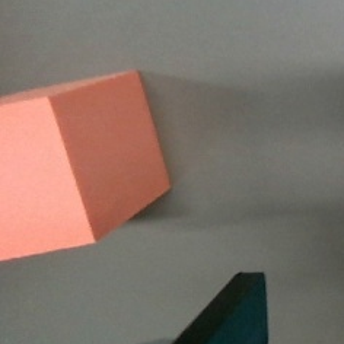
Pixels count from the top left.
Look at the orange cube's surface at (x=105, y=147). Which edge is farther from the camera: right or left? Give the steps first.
Normal (right, down, forward): (0.85, -0.14, -0.52)
Result: right

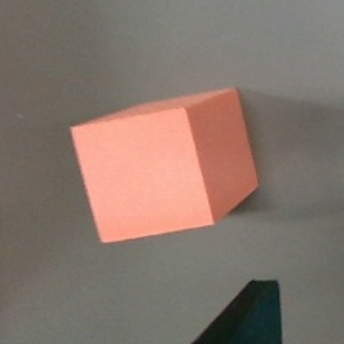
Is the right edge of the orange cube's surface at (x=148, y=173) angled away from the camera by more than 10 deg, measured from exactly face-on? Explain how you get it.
Normal (right, down, forward): (-0.44, 0.27, -0.86)
Result: nope

